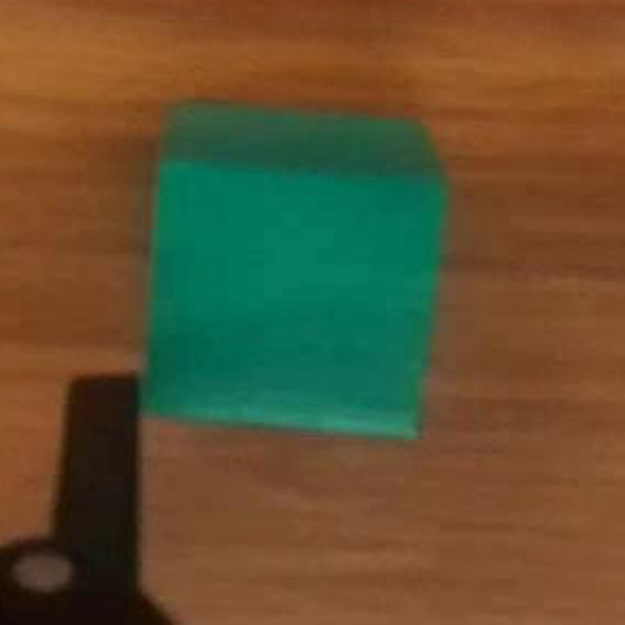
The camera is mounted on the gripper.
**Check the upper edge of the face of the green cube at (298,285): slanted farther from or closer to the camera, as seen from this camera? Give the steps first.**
Normal (right, down, forward): (-0.02, 0.21, -0.98)
Result: Closer.

